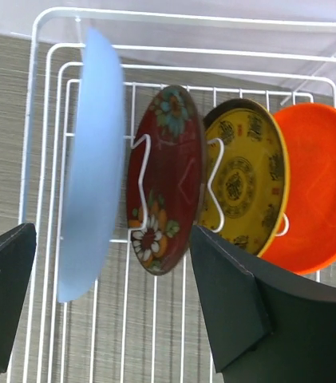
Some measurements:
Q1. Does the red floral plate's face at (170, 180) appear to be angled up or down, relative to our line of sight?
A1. up

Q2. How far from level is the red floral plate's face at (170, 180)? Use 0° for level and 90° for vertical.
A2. 70 deg

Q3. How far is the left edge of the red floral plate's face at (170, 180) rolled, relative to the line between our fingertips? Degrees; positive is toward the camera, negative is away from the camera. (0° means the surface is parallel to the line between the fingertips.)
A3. -68

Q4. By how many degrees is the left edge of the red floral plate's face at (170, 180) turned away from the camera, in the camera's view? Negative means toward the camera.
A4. 59

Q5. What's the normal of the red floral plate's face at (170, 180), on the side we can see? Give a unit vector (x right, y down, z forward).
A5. (-0.86, -0.08, -0.51)

